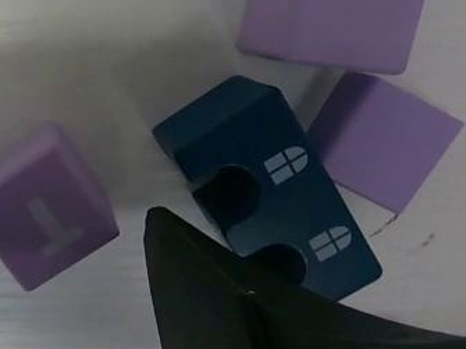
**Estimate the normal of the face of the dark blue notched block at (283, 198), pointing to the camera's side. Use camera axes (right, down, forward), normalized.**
x=0.31, y=0.29, z=-0.91

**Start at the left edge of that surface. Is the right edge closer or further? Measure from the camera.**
Further.

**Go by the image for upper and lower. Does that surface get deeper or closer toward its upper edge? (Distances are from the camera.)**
Closer.

